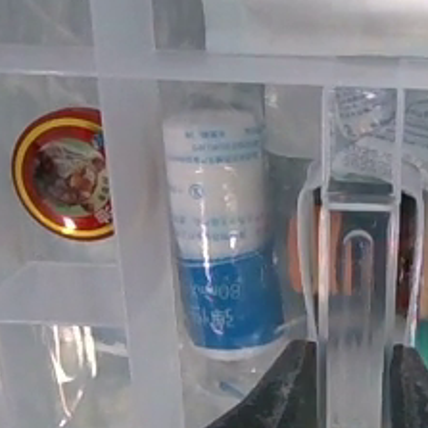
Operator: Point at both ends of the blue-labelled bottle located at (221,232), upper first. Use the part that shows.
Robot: (205,109) and (237,351)
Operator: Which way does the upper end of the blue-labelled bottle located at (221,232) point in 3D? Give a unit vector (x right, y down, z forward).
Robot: [-0.12, -0.97, -0.22]
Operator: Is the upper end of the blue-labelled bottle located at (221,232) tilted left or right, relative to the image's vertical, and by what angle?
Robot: left by 7 degrees
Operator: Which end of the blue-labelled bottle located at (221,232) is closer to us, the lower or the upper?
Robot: upper
